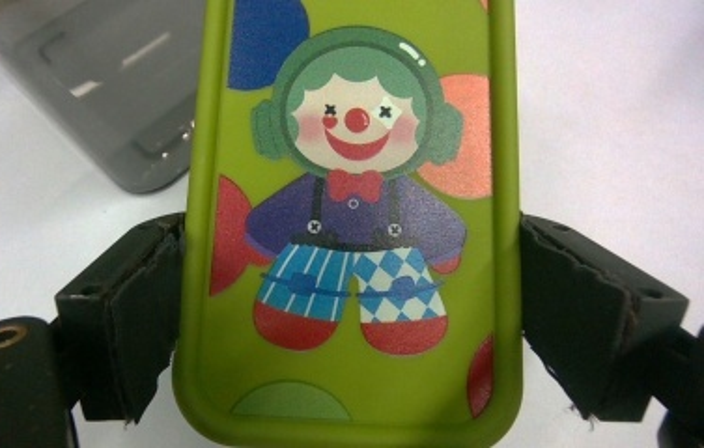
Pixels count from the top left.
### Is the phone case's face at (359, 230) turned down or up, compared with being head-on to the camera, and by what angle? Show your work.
Normal (right, down, forward): x=0.08, y=-0.13, z=-0.99
Result: up by 6°

